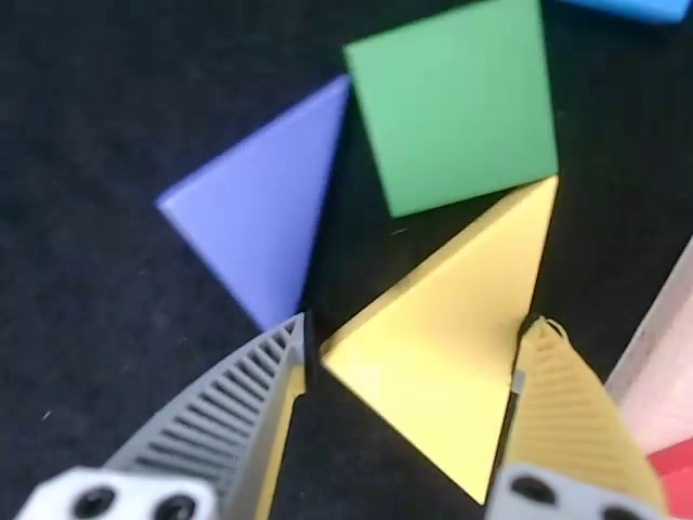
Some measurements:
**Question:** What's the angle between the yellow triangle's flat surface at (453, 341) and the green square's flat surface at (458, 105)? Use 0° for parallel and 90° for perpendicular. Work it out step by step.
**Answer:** Normal (right, down, forward): [0.05, 0.41, -0.91]
Other normal: [0.01, 0.42, -0.91]
Result: 3°

